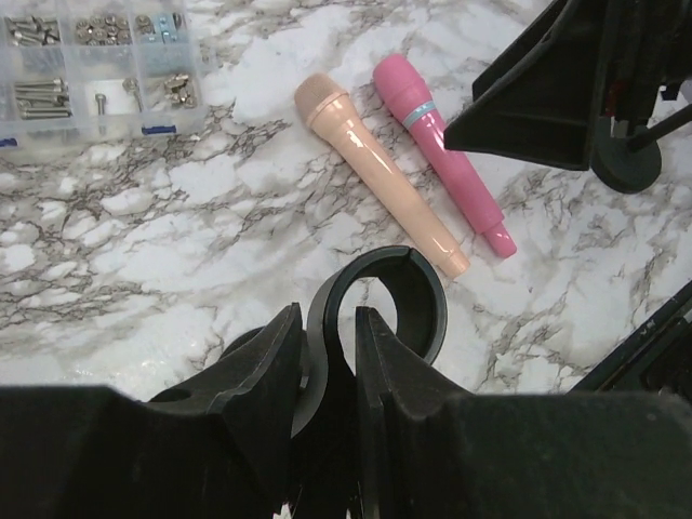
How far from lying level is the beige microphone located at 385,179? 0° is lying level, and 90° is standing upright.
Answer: 5 degrees.
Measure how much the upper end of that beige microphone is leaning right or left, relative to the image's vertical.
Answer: 38 degrees left.
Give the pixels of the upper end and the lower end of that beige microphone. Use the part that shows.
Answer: 305,80 and 460,274
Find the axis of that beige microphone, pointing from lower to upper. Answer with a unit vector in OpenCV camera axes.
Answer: x=-0.63, y=-0.77, z=-0.07
